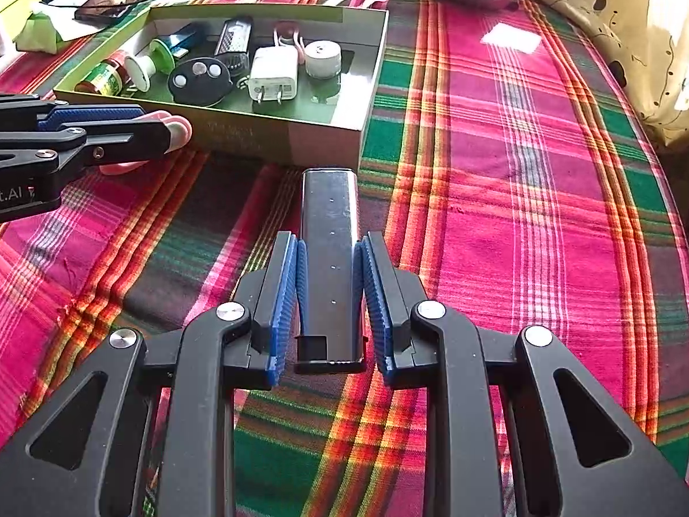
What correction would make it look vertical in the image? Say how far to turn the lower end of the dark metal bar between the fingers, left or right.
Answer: 0 degrees.
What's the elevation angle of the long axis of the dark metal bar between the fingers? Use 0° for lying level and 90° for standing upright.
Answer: 5 degrees.
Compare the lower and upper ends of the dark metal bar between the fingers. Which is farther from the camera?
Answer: The upper end.
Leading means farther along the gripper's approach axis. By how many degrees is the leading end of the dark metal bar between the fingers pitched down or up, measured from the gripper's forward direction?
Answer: 37 degrees up.
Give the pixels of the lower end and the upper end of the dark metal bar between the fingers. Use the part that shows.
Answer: (331, 373) and (330, 168)
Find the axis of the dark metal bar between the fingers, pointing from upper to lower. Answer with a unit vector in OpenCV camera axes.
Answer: (0.02, 0.93, -0.36)
